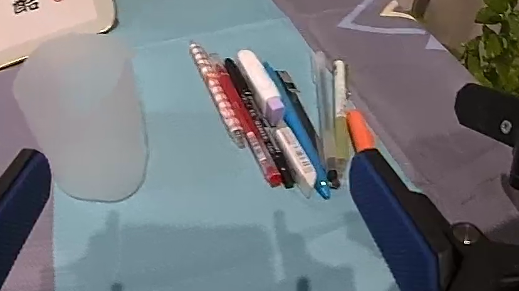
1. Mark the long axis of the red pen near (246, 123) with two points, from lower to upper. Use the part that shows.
(277, 186) and (215, 59)
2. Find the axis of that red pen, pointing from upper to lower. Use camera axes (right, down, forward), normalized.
(0.37, 0.76, -0.54)
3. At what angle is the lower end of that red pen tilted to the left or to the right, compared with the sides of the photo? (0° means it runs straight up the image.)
26° to the right
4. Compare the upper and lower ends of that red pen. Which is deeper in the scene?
the upper end
